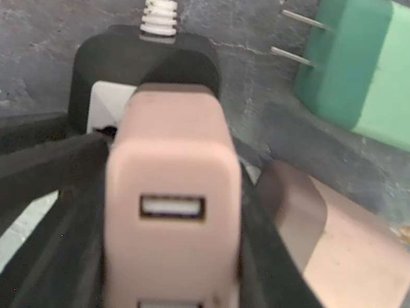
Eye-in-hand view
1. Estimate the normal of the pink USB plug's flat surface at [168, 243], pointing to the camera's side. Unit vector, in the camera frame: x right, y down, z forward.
(0.08, 0.37, -0.92)
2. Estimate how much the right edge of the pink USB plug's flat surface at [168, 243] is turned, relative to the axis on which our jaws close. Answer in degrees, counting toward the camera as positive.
2
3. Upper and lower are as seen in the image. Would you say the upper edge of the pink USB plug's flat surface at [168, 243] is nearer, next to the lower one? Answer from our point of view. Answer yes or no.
Yes
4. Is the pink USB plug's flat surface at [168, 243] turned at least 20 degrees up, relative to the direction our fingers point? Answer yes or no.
Yes
